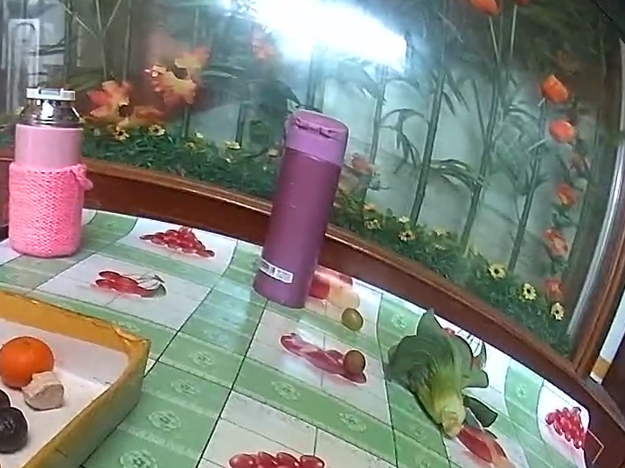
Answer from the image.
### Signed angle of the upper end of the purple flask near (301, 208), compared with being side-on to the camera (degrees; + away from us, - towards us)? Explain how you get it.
Ends: upper (320, 113); lower (277, 302)
Axis, lower to upper (right, down, forward): [0.30, -0.94, -0.16]
Result: -7

